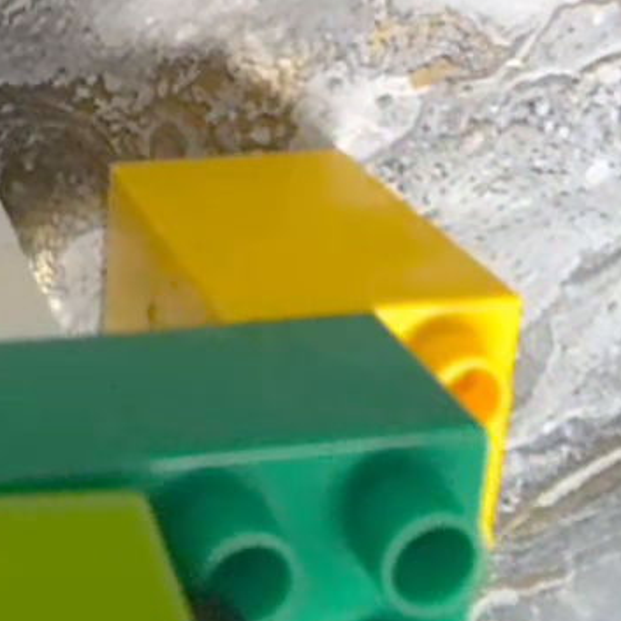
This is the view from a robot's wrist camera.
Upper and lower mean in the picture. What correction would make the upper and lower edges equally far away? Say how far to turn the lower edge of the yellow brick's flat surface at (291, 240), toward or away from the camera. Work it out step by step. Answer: Normal (right, down, forward): x=0.15, y=-0.87, z=-0.48
Result: turn it 64° away from the camera
